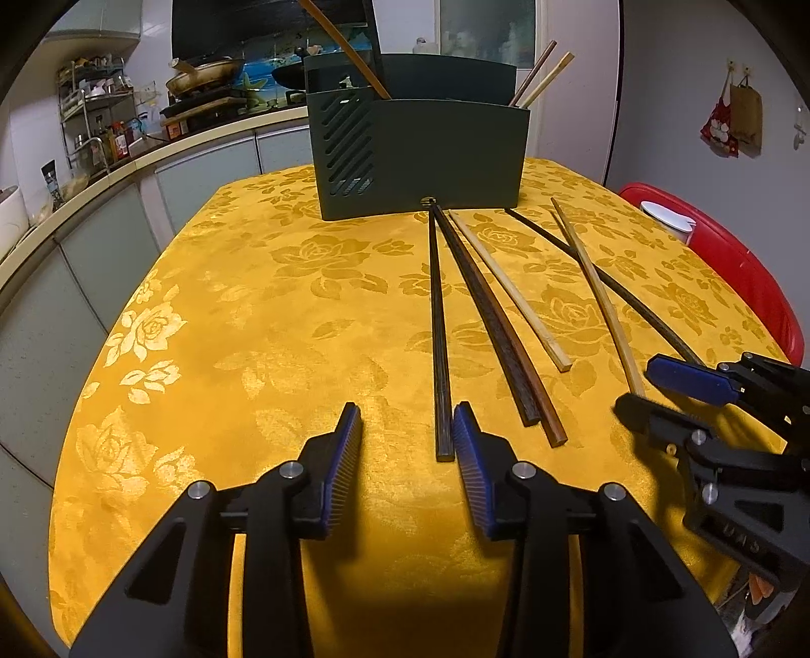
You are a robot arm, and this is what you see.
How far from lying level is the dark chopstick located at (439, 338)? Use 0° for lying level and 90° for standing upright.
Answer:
0 deg
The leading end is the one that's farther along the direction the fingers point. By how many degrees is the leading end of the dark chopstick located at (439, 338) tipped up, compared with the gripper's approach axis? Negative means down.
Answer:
29
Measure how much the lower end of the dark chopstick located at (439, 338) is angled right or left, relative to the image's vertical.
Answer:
3 deg right
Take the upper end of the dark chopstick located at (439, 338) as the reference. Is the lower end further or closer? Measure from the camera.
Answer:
closer
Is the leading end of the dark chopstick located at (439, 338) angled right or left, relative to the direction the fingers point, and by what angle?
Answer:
3 deg right
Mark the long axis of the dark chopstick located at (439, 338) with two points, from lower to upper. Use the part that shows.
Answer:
(444, 462) and (430, 215)
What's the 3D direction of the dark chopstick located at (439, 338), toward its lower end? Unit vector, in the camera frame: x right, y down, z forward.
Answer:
x=-0.04, y=0.68, z=-0.73
